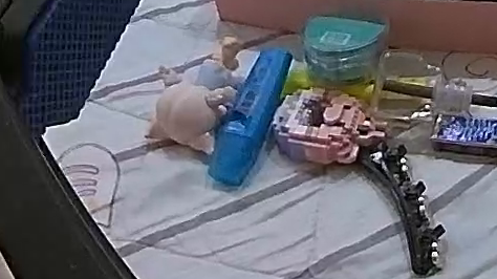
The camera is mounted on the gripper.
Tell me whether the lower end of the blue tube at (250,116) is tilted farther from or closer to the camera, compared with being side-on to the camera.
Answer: Closer.
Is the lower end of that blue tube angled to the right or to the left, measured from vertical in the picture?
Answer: Left.
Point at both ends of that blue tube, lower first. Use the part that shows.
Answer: (222,184) and (279,48)
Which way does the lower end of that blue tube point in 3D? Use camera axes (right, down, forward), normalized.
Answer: [-0.35, 0.85, -0.40]
